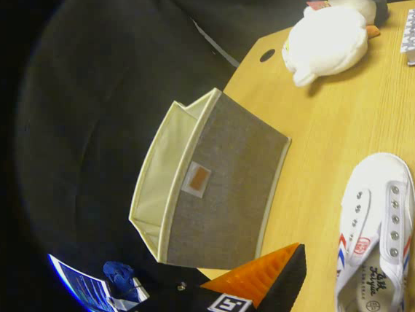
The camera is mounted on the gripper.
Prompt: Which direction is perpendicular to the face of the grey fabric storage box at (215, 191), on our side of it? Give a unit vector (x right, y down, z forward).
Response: x=0.50, y=0.05, z=-0.87

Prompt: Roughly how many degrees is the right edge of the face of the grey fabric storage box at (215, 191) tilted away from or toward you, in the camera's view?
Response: 32° away

